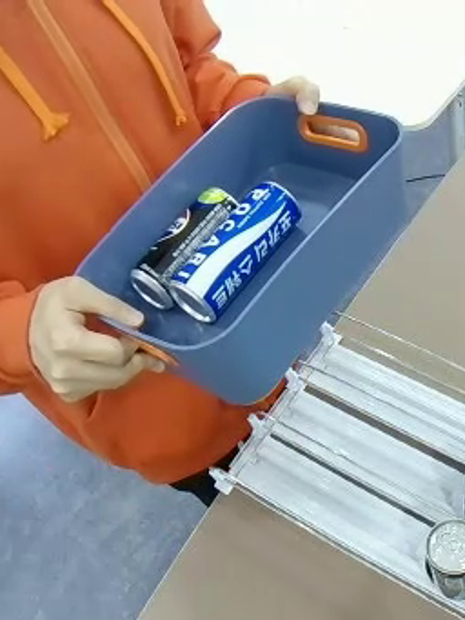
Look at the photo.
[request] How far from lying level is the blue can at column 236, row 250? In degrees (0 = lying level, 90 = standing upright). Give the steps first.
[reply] Ends: lower column 185, row 311; upper column 288, row 191
Axis, upper to lower (right, down, forward): (-0.58, 0.74, -0.34)
Up: (-0.31, -0.59, -0.75)
Result: 0 degrees
